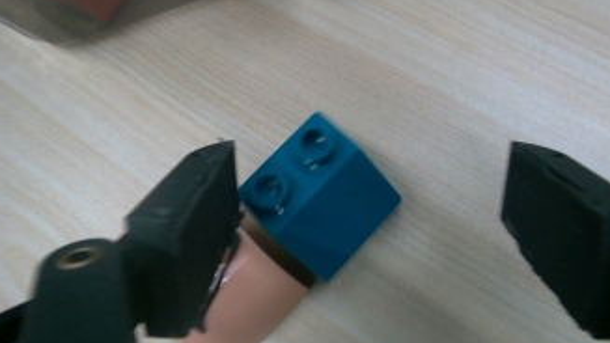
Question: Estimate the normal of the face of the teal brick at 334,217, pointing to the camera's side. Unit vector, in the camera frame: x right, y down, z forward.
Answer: x=0.40, y=0.24, z=-0.88

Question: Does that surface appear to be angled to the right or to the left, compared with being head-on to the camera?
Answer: To the right

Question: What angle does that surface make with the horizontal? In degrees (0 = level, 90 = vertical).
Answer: 44°

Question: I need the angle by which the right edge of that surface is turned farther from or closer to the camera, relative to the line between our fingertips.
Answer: 27° farther from the camera

